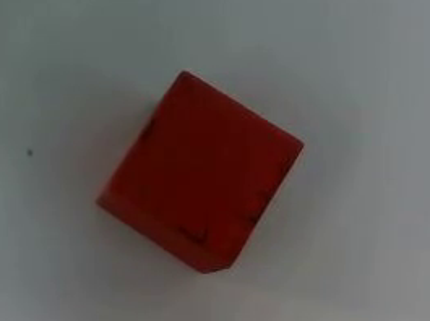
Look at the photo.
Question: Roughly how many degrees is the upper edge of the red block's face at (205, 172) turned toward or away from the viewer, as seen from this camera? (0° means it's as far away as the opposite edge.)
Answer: Away from the viewer by 8°

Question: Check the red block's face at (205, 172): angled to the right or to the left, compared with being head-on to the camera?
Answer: To the right

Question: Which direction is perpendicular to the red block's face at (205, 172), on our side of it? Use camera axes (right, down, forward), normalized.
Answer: x=0.16, y=-0.15, z=-0.98

